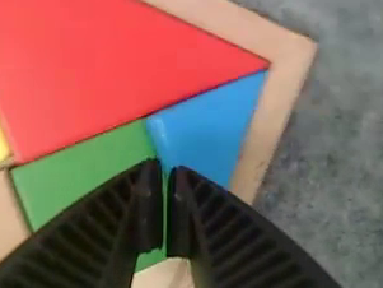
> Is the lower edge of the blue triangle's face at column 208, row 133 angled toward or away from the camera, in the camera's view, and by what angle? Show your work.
Normal (right, down, forward): (0.17, 0.05, -0.98)
Result: Away from the camera by 2 deg.
